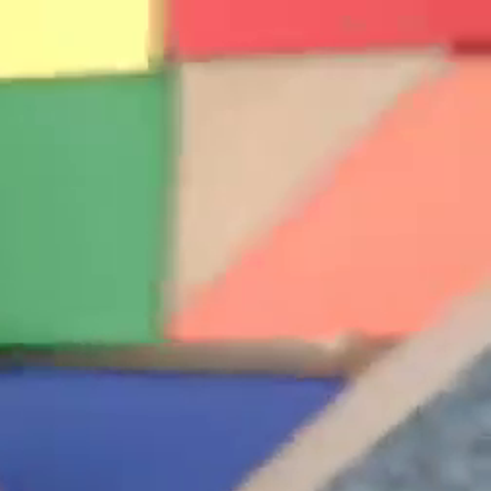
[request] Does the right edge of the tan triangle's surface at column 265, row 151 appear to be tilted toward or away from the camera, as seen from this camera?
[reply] Away.
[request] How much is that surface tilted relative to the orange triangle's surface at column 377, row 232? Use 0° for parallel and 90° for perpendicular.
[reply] 1 deg.
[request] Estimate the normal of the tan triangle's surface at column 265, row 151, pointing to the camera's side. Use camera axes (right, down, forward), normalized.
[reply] x=0.33, y=0.19, z=-0.92
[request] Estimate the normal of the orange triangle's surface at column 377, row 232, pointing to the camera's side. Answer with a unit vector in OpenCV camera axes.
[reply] x=0.32, y=0.17, z=-0.93
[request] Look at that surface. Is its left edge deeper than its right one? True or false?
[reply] False.
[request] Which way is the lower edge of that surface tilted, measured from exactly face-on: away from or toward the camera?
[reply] Away.
